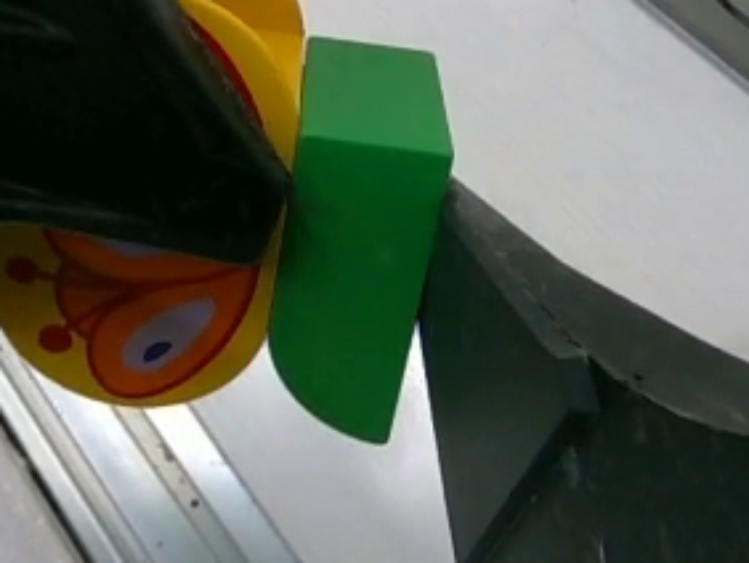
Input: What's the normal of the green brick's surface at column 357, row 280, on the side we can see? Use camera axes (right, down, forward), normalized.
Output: (0.05, 0.58, -0.82)
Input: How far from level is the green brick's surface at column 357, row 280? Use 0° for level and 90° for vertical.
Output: 51 deg
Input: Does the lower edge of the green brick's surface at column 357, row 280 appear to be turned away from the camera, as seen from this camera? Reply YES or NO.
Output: YES
